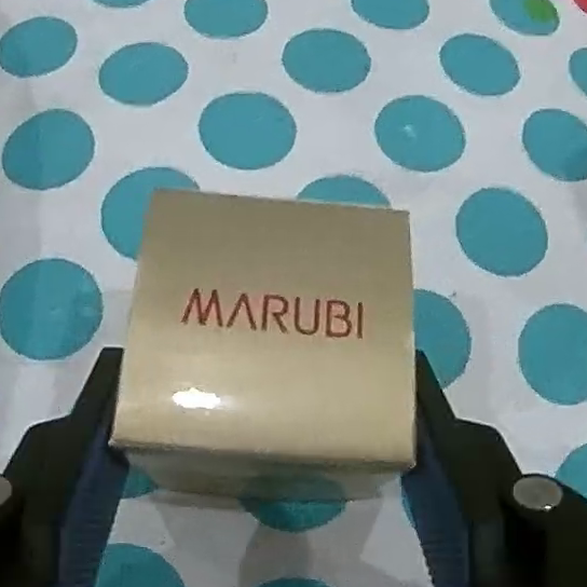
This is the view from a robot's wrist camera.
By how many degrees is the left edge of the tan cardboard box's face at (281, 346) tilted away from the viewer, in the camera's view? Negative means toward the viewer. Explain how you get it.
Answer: Normal (right, down, forward): (0.07, -0.34, -0.94)
Result: -3
